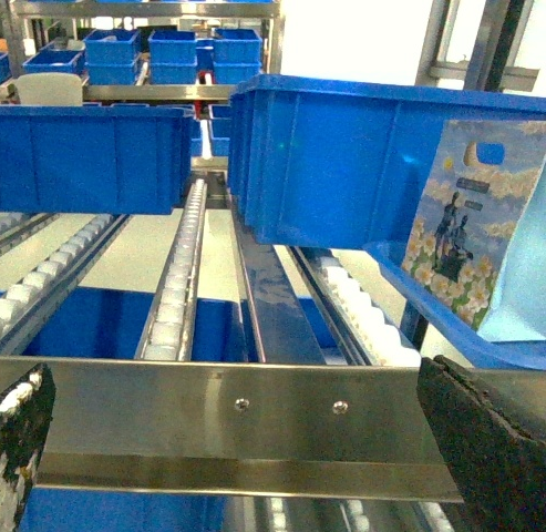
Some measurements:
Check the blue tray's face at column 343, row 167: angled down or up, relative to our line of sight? down
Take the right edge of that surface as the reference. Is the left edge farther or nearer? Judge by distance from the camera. nearer
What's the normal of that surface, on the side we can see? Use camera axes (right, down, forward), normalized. x=0.15, y=0.37, z=-0.92
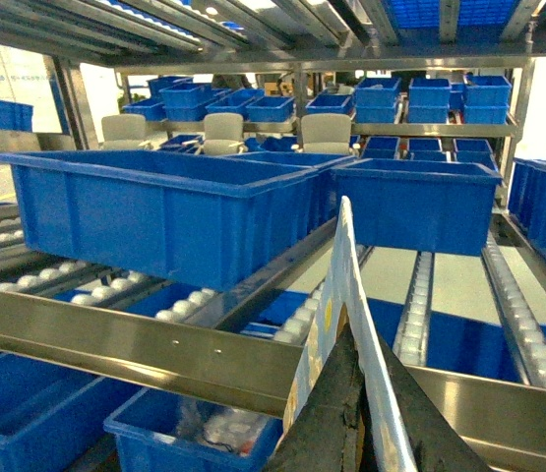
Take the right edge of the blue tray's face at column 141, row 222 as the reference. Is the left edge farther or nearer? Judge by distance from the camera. farther
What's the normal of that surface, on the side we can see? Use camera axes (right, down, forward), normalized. x=-0.43, y=0.30, z=-0.85
